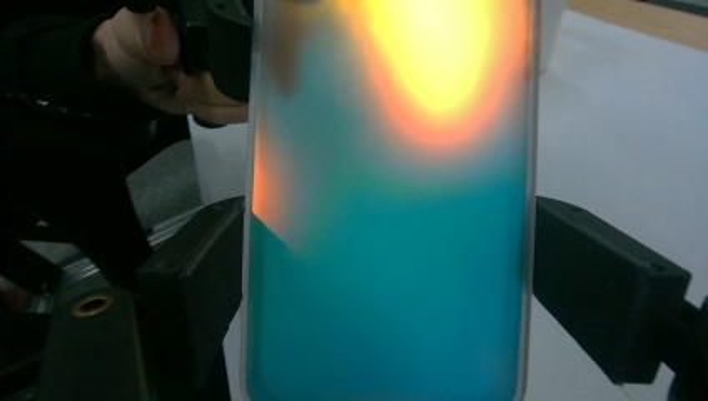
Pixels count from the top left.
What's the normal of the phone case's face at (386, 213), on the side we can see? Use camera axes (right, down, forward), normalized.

(0.00, -0.09, -1.00)

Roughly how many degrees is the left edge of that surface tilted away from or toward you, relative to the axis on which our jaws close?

1° away

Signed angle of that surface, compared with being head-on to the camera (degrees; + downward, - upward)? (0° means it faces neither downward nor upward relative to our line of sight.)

-3

